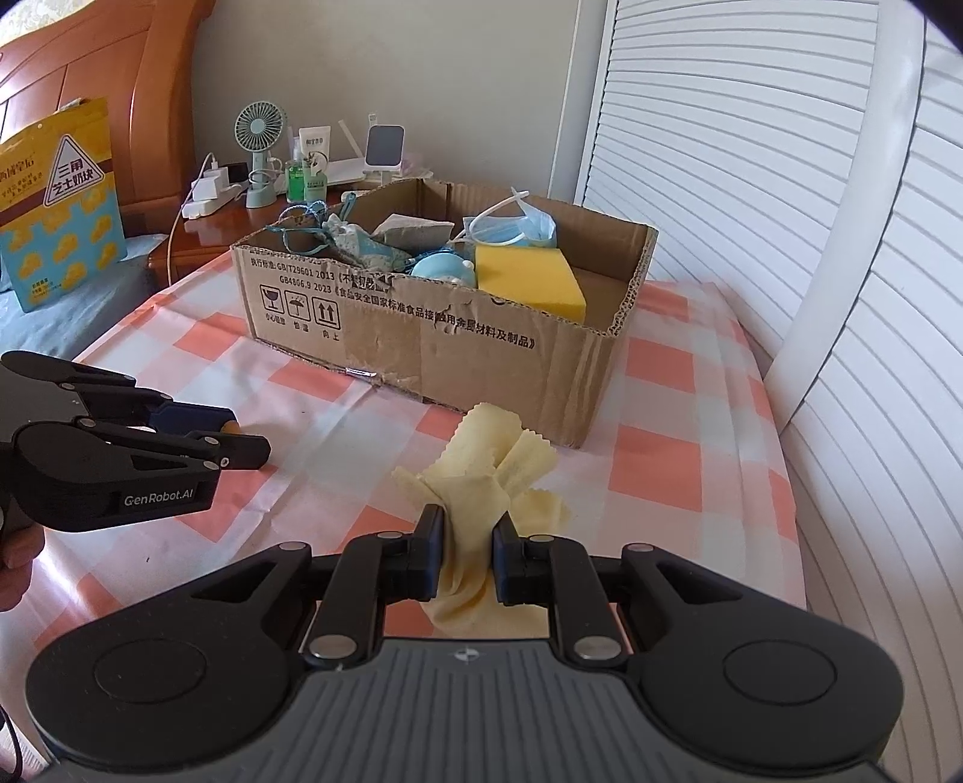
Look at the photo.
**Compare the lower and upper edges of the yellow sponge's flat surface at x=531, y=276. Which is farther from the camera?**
upper

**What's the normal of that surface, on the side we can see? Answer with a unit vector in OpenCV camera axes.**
[0.05, -0.76, -0.65]

